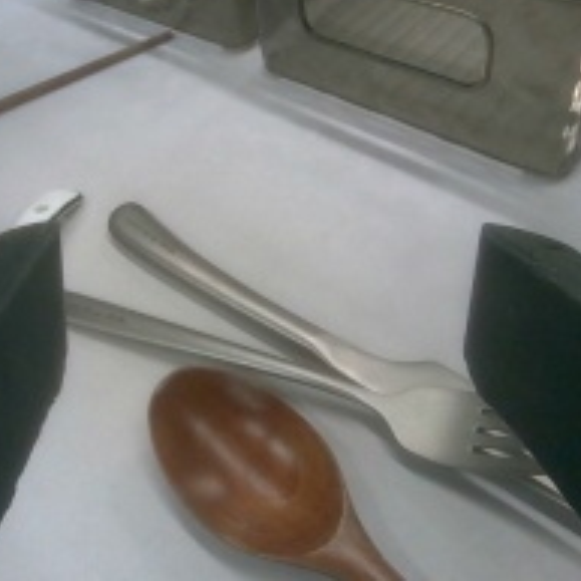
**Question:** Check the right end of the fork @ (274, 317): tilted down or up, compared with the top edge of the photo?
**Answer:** Down.

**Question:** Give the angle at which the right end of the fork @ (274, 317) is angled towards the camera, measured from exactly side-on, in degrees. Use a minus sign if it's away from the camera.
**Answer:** 25

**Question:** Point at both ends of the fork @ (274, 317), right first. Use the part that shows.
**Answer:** (456, 415) and (107, 226)

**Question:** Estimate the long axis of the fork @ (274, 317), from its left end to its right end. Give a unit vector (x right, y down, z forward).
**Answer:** x=0.82, y=0.42, z=-0.38

